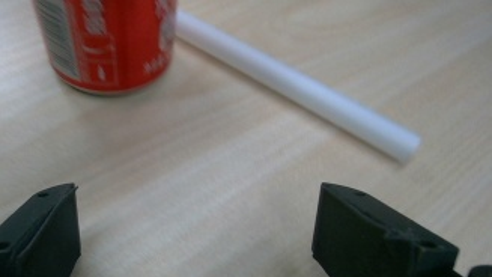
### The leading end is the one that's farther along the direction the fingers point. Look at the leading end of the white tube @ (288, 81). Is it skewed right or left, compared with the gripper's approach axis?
Left

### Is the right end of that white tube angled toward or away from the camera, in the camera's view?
Toward

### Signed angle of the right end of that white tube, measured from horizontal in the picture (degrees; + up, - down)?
-29

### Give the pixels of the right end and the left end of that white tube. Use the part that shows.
(413, 152) and (174, 18)

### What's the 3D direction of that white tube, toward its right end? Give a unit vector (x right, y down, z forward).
(0.83, 0.54, -0.14)

